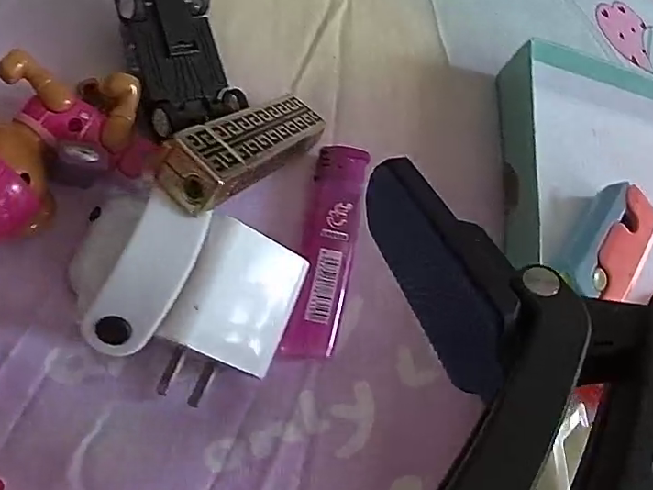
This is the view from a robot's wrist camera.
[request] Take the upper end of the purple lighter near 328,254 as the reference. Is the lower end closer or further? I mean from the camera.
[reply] Closer.
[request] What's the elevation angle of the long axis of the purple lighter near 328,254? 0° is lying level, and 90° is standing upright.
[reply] 3 degrees.
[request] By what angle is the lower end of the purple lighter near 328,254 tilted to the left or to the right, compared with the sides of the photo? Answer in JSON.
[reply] {"direction": "left", "degrees": 8}
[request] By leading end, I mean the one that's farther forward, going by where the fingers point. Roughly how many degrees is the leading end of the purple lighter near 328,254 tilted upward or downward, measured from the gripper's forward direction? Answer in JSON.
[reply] {"direction": "up", "degrees": 39}
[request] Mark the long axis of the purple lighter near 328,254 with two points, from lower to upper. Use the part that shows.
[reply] 310,361 and 341,145
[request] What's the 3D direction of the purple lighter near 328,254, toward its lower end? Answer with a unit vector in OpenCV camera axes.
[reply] [-0.11, 0.96, -0.25]
